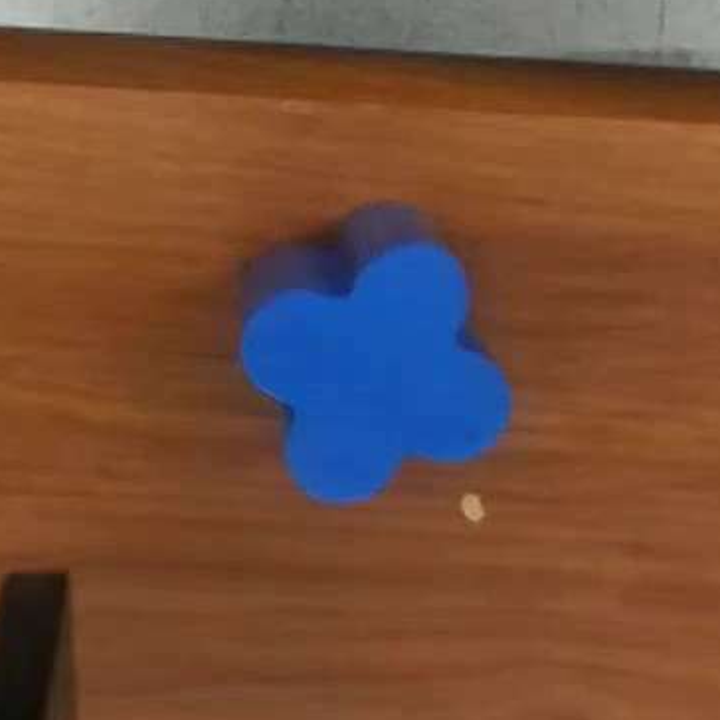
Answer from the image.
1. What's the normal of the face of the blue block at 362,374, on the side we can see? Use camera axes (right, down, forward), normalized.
(-0.03, 0.24, -0.97)
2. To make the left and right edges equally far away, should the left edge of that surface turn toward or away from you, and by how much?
turn it toward me by 2 degrees
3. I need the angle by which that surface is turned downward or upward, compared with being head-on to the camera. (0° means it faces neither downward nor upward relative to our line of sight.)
downward by 15 degrees
